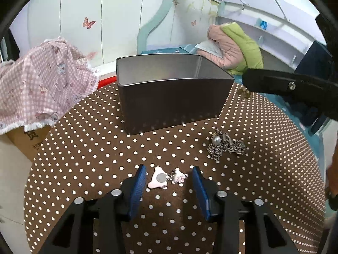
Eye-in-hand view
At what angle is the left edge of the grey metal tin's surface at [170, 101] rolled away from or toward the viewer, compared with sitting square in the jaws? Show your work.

Normal (right, down, forward): [0.35, 0.72, -0.60]
Line between the fingertips: [1.00, 0.01, 0.01]
Result: 20 degrees toward

